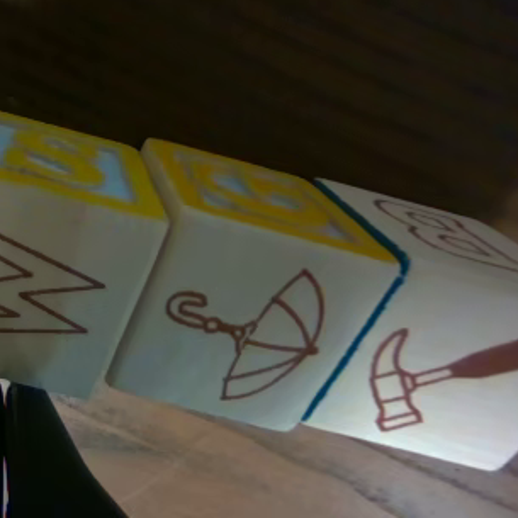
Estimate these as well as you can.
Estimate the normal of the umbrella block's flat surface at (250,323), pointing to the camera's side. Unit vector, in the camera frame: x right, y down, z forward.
(0.34, 0.47, -0.81)
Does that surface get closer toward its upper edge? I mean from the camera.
Yes.
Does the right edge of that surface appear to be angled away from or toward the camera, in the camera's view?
Away from the camera.
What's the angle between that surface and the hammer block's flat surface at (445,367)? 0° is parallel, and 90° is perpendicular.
1°.
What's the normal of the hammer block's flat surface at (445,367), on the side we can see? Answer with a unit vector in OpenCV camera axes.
(0.34, 0.46, -0.82)
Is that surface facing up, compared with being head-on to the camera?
No.
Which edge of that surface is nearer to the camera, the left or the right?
The left edge.
